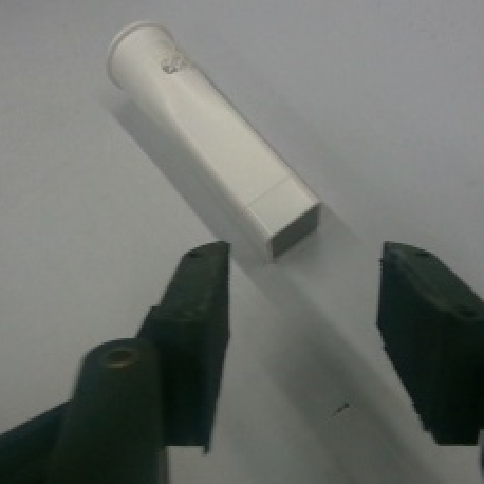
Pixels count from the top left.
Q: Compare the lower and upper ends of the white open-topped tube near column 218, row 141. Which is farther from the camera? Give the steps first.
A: Ends: lower column 306, row 236; upper column 119, row 35
Axis, upper to lower (right, down, forward): (0.62, 0.71, -0.33)
Result: Upper.
